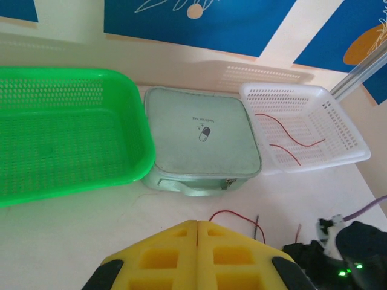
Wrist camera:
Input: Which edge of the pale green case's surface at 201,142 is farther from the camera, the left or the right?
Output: the right edge
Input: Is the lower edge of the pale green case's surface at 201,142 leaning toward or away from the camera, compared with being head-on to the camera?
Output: toward the camera
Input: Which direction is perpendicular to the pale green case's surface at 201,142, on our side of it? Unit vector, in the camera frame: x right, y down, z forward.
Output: (0.32, -0.50, -0.81)
